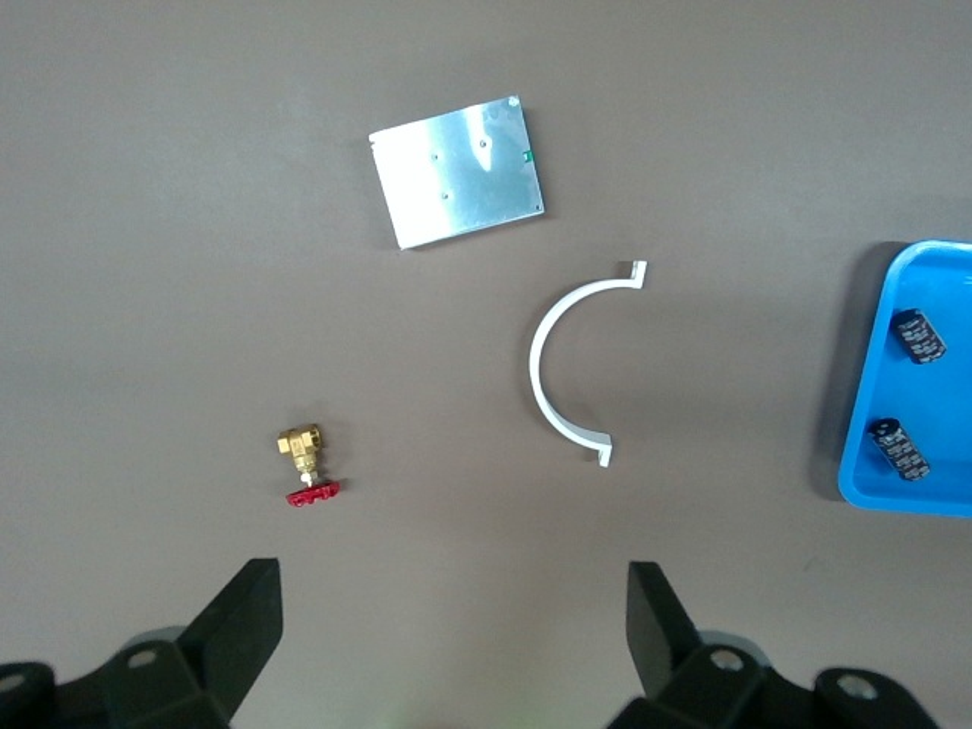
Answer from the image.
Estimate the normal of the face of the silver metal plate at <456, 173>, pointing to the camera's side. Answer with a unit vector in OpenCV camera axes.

(0.01, 0.23, -0.97)

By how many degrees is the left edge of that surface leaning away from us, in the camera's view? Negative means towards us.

2

